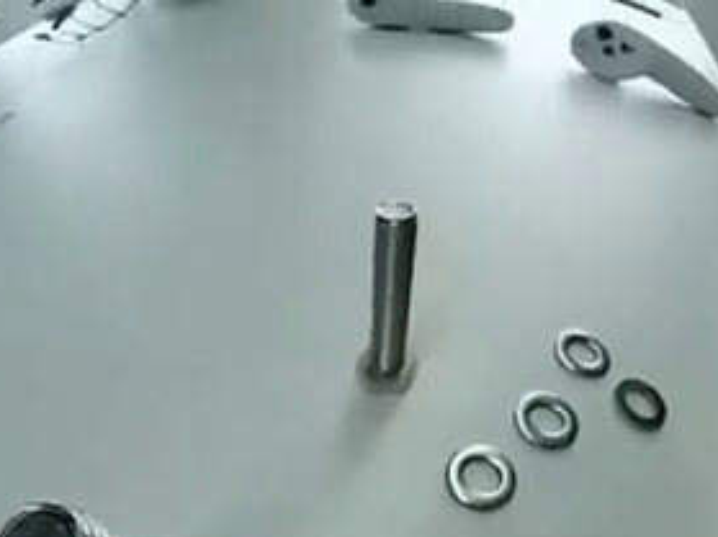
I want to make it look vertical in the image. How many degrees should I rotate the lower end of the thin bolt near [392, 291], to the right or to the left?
Turn it to the right by 4 deg

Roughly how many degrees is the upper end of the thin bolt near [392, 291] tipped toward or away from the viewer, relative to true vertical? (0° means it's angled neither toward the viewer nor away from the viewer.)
Toward the viewer by 1 deg

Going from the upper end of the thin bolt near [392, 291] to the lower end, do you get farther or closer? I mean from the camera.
Farther

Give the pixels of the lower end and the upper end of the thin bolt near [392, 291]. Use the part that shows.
[386, 382] and [397, 201]

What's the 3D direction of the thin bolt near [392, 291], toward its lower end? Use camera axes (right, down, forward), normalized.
x=0.01, y=0.75, z=0.67

